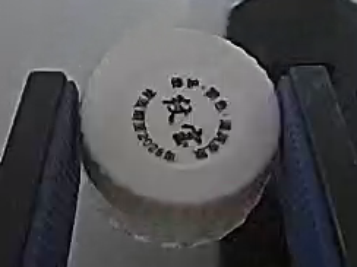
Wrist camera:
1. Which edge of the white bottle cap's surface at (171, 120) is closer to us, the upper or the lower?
lower
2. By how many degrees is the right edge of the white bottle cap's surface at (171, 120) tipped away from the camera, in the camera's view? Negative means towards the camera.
2
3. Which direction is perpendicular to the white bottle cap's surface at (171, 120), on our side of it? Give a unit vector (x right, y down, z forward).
(0.03, -0.38, -0.93)
